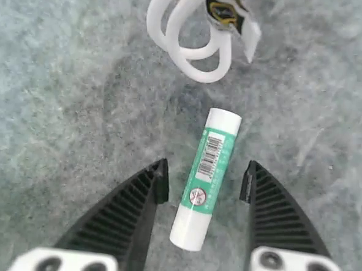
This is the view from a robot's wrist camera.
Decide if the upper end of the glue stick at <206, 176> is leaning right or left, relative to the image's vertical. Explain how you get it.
Ends: upper <227, 110>; lower <183, 249>
Result: right

